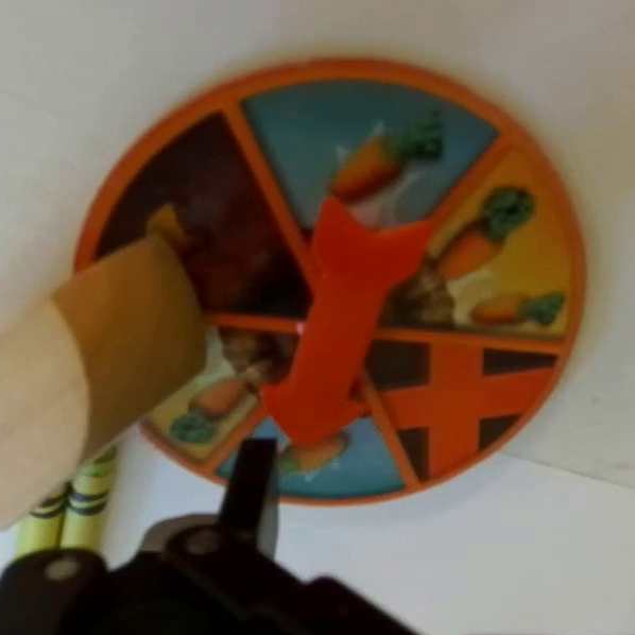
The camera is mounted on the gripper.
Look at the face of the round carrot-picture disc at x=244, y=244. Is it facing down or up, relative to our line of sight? down
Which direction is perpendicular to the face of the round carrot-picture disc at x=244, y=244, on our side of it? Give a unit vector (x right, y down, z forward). (0.07, 0.52, -0.85)
